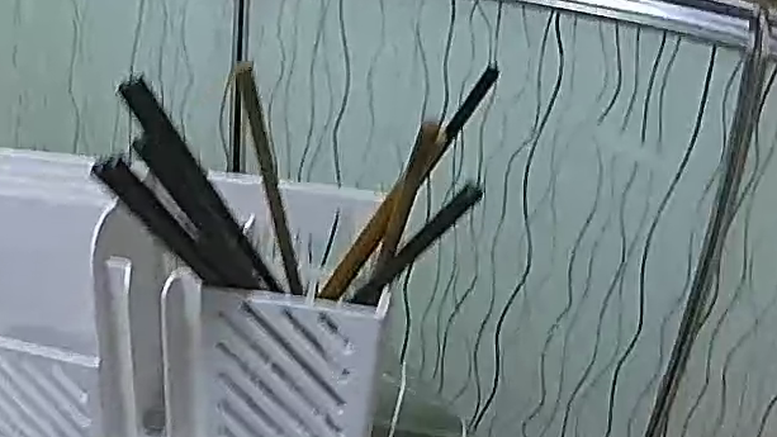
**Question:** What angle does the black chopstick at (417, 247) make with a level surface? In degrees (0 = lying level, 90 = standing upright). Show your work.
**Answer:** Ends: right (479, 186); left (355, 308)
Axis, left to right (right, down, forward): (0.45, -0.50, -0.74)
Up: (0.11, -0.90, -0.42)
Result: 54°

